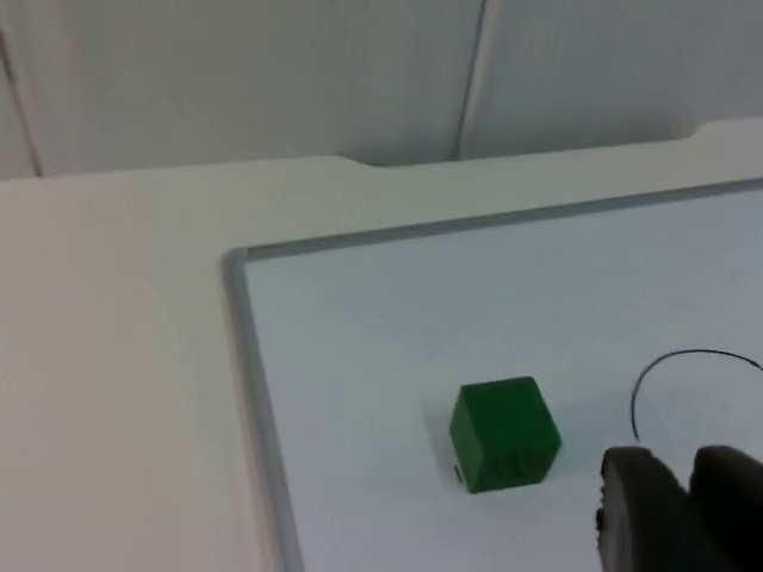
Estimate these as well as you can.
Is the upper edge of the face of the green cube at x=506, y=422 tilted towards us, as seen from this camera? no
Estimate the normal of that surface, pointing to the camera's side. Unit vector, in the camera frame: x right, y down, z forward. [0.04, -0.68, -0.73]
